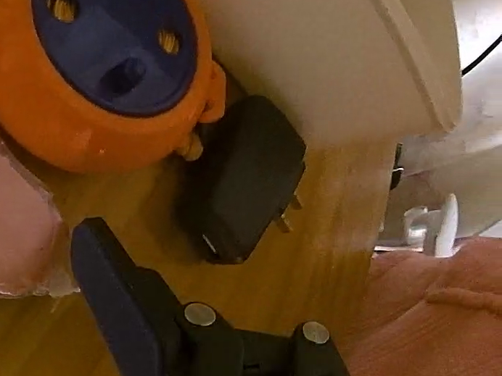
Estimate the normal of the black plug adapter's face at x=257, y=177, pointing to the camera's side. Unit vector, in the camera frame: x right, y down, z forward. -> x=0.63, y=-0.17, z=-0.76
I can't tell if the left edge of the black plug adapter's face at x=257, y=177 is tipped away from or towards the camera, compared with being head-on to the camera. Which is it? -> towards
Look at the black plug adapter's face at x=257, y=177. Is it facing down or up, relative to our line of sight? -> up
